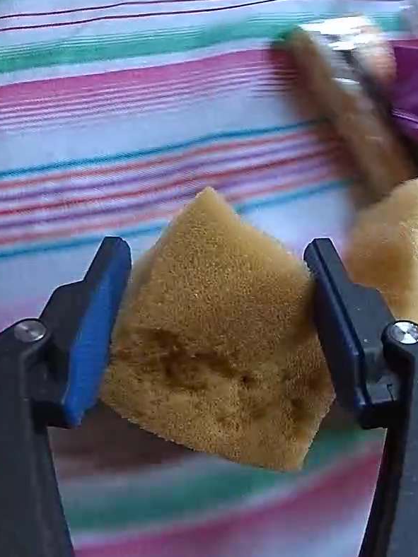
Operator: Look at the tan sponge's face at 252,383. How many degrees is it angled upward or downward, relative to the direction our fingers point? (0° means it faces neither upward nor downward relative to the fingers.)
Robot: 33 degrees up
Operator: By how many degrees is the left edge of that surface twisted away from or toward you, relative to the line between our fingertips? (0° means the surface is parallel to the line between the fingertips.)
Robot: 4 degrees toward
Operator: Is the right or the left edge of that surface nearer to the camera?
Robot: left
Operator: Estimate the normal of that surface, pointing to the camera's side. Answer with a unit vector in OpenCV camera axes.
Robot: x=0.08, y=0.03, z=-1.00
